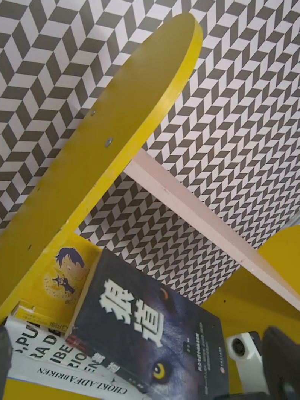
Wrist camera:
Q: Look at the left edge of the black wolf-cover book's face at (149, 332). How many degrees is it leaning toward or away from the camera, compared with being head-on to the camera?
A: 48° toward.
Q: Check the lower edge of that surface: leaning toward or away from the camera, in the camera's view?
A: Toward.
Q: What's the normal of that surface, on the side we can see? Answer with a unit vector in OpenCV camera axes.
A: [0.70, -0.58, -0.42]
